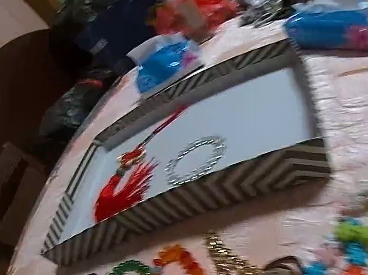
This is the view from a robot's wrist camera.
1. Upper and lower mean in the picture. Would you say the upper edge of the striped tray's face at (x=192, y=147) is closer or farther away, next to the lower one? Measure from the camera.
farther away
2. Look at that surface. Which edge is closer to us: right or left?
right
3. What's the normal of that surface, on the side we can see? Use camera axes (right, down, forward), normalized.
[-0.55, -0.71, -0.43]
